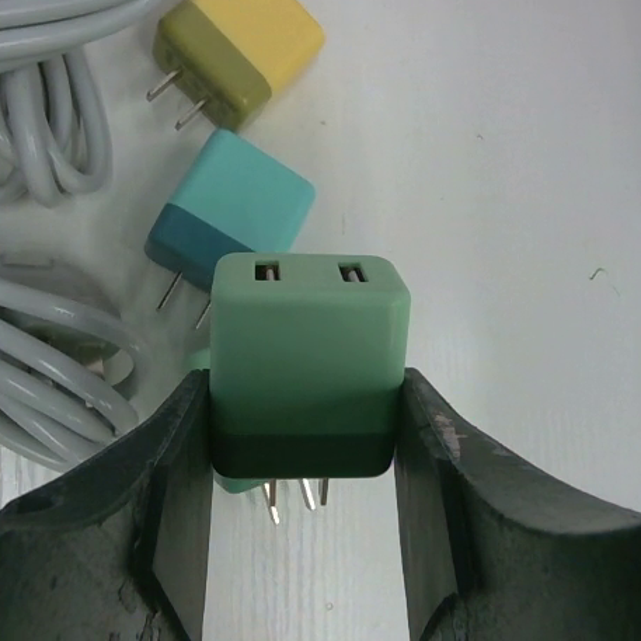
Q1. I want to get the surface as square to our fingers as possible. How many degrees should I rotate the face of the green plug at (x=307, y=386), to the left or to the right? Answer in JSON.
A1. {"turn": "left", "degrees": 5}

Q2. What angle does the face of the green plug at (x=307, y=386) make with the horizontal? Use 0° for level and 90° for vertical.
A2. 31°

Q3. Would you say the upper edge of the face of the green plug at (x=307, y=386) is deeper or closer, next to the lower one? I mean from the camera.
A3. closer

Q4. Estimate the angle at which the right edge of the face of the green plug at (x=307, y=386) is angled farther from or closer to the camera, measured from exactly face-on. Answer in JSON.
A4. {"direction": "farther", "degrees": 4}

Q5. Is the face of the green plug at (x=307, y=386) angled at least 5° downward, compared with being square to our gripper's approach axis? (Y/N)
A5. N

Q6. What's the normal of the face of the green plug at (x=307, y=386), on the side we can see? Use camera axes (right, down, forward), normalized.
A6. [0.08, 0.39, -0.92]

